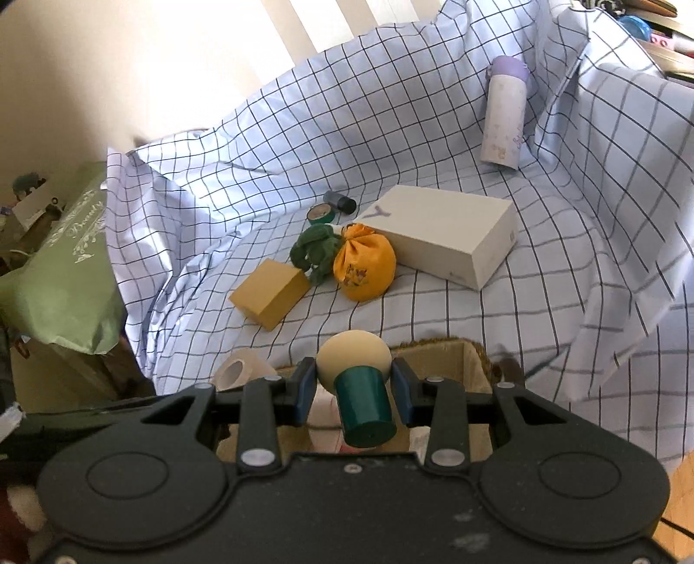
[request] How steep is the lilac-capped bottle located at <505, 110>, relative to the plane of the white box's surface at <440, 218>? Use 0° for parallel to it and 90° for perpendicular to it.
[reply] 50 deg
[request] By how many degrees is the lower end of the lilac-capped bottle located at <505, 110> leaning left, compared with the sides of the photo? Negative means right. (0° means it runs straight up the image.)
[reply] 4
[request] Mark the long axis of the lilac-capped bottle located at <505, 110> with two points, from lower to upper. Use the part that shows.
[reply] <500, 165> and <508, 56>
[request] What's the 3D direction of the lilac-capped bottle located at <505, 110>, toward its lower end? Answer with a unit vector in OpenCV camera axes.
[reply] [-0.13, 0.96, 0.26]
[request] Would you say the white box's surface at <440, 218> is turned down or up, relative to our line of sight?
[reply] Up
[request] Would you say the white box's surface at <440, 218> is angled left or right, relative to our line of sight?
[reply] Left
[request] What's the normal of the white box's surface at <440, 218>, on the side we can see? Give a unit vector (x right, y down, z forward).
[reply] [-0.42, -0.69, -0.59]
